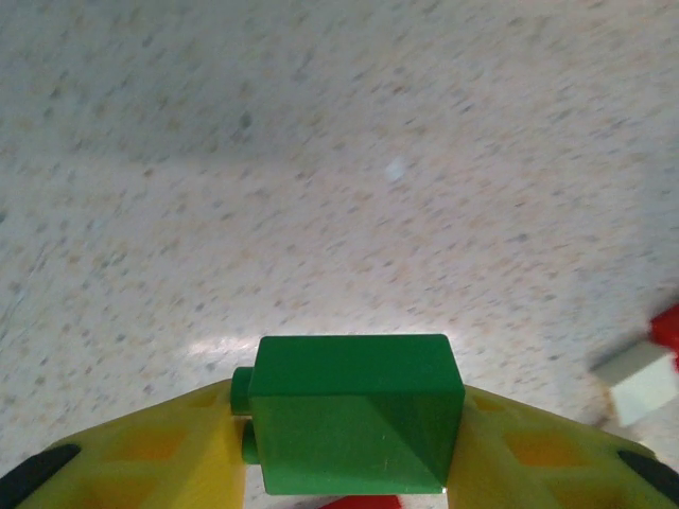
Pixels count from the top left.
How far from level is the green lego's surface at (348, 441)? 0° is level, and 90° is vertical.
15 degrees
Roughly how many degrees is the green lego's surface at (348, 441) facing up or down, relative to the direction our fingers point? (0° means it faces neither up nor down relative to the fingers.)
up by 1 degree
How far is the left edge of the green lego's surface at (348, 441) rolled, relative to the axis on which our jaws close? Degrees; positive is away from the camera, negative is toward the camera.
-1
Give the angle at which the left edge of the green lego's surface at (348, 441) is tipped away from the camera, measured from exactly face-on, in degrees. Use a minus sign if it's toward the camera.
-2
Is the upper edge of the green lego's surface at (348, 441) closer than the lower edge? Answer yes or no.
yes
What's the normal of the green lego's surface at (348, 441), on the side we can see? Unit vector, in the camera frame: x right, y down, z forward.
[0.01, 0.44, -0.90]
